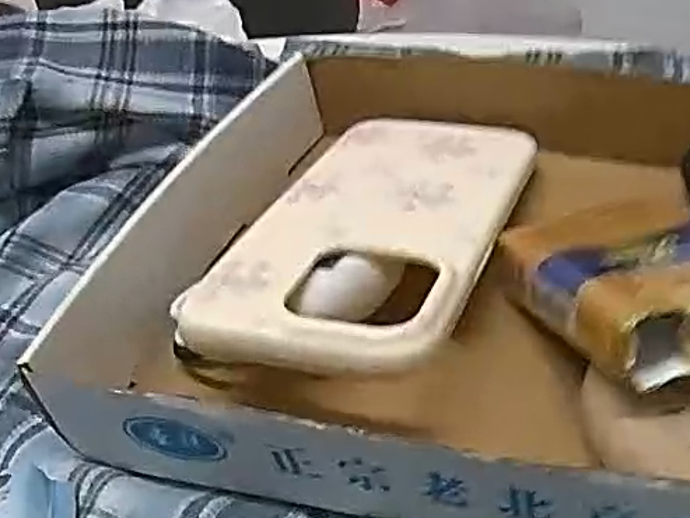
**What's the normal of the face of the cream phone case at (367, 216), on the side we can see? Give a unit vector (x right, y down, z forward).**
x=-0.07, y=-0.86, z=-0.50

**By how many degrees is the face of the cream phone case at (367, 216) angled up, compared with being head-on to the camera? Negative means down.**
63

